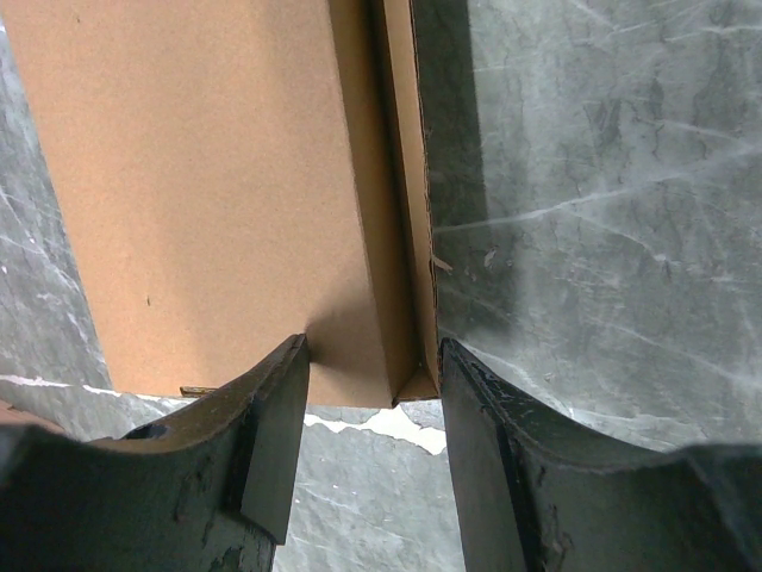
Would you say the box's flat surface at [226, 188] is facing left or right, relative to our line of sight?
Left.
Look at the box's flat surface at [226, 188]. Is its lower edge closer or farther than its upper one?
Farther.
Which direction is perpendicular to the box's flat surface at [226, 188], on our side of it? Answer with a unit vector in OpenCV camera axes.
x=-0.39, y=0.27, z=-0.88
